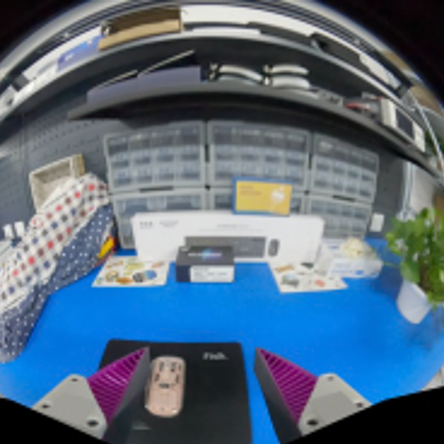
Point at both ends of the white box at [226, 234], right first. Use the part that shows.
[321, 243] and [131, 231]
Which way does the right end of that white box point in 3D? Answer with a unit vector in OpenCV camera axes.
[1.00, 0.05, 0.05]
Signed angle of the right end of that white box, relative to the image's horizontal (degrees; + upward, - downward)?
-4
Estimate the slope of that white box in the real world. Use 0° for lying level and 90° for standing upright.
3°
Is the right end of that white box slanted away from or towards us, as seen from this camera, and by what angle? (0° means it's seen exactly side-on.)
6° away from us
